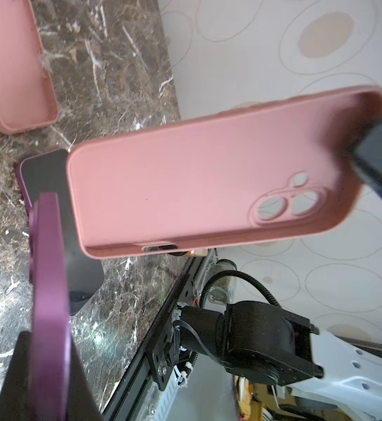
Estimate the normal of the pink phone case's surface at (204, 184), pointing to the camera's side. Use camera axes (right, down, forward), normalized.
x=0.39, y=0.49, z=-0.78
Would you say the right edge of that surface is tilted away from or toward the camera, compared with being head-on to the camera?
Away.
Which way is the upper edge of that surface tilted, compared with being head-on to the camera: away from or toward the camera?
Toward.
